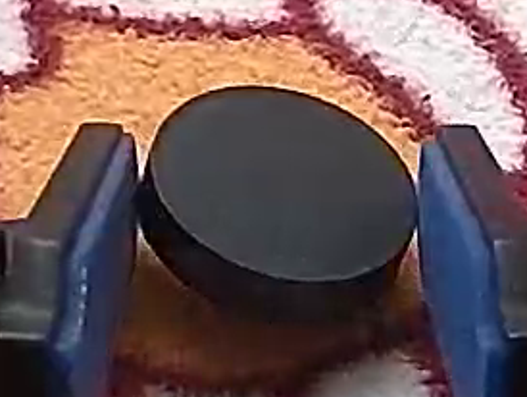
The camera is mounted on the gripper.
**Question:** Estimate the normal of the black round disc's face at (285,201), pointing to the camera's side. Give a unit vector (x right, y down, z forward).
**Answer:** [0.13, -0.49, -0.86]

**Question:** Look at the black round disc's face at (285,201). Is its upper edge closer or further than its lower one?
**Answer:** Further

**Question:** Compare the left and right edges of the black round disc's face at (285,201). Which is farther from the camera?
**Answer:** The right edge

